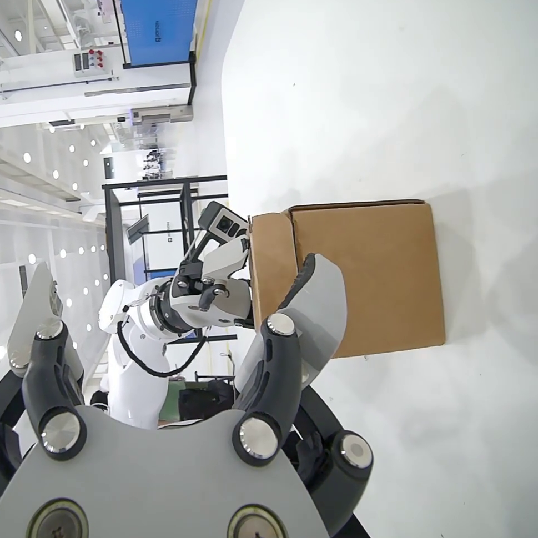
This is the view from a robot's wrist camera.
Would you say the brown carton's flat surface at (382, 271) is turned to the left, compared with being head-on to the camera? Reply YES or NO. NO
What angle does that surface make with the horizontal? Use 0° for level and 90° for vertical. 86°
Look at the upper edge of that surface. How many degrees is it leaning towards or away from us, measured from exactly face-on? Towards by 2°
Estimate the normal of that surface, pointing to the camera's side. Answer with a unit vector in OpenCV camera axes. x=0.29, y=0.03, z=-0.96
